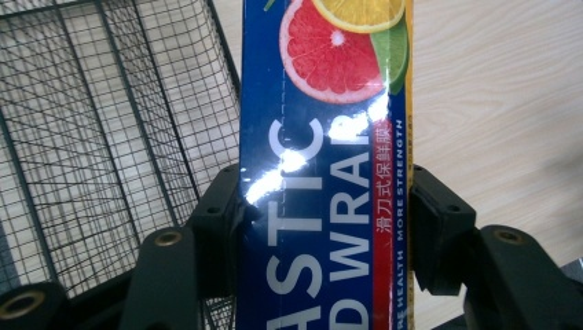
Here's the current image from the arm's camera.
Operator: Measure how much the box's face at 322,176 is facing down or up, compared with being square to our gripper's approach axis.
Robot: 22° up
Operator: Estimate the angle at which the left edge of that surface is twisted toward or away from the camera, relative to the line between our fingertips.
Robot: 2° away
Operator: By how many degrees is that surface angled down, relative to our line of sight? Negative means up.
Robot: -2
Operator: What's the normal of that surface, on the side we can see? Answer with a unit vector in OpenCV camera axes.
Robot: [-0.03, -0.07, -1.00]
